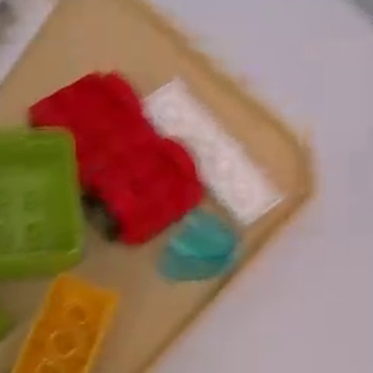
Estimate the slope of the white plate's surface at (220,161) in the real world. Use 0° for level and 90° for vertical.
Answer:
5 degrees
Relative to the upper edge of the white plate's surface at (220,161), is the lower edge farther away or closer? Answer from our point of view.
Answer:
Closer
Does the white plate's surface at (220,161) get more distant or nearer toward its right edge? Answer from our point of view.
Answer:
More distant
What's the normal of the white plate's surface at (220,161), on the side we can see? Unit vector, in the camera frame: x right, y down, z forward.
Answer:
[0.23, -0.53, -0.82]
